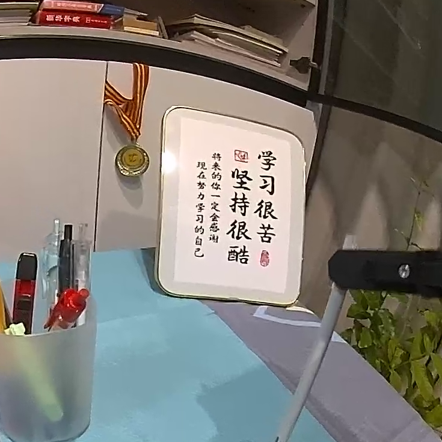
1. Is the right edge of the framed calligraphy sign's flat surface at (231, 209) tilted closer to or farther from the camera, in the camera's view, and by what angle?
farther by 22°
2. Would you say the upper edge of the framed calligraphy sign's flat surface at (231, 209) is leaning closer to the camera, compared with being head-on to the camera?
no
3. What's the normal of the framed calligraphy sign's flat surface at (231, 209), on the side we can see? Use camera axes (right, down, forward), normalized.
(0.35, -0.13, -0.93)
